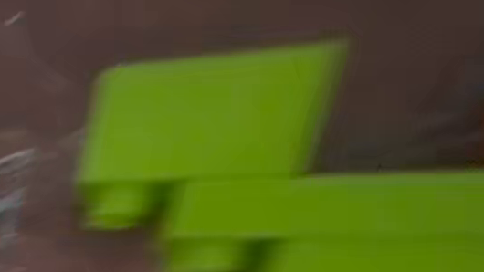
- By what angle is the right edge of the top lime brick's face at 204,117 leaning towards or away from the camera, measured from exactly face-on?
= away by 6°
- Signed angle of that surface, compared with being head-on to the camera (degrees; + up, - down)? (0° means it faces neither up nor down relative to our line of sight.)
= 13
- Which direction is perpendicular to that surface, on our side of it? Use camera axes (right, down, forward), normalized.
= [0.14, -0.20, -0.97]
